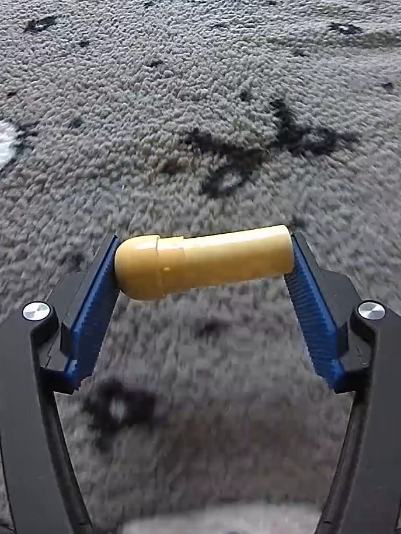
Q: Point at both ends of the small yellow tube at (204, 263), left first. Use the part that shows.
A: (115, 273) and (293, 247)
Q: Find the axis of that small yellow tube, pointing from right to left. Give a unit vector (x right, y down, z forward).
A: [-0.99, 0.15, -0.01]
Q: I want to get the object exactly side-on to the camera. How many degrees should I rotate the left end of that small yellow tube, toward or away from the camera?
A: turn it away from the camera by 1°
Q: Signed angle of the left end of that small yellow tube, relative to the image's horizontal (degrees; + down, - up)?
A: 8
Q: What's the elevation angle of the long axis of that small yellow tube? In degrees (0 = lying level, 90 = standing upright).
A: 2°
